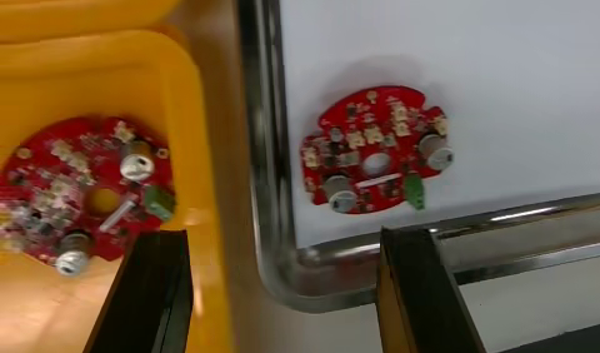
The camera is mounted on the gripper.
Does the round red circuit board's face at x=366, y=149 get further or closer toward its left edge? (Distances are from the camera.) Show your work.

Normal (right, down, forward): x=0.20, y=0.63, z=-0.75
Result: Closer.

